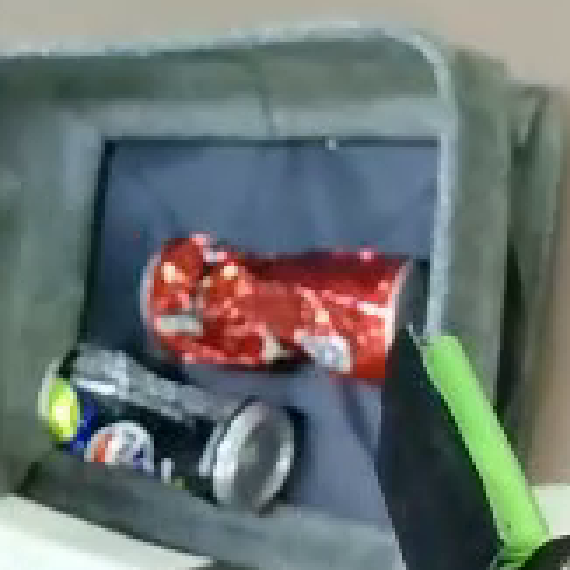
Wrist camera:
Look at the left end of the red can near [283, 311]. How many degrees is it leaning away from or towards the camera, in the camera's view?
away by 32 deg
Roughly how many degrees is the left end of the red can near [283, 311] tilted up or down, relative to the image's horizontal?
up by 5 deg
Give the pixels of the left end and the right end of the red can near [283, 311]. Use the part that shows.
[143, 299] and [423, 322]
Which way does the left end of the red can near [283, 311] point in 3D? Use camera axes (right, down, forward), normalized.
(-0.85, -0.06, 0.53)
